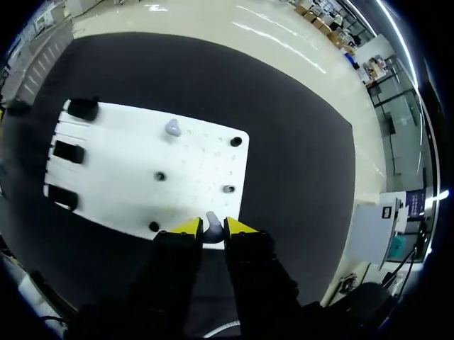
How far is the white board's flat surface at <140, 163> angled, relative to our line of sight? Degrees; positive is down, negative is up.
-7
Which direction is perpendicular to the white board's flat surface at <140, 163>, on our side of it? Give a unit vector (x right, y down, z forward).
[0.32, -0.08, -0.94]
